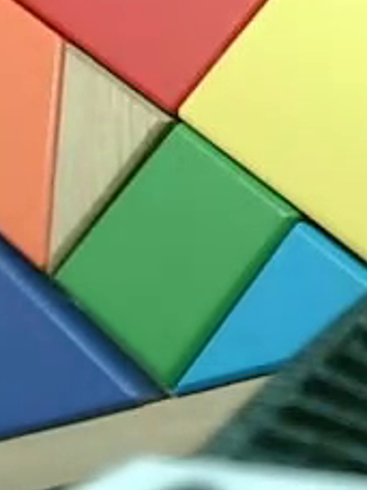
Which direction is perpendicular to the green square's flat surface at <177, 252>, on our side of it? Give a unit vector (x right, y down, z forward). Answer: [-0.60, -0.20, -0.77]
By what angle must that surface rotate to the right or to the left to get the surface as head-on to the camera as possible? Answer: turn it 38 deg to the right
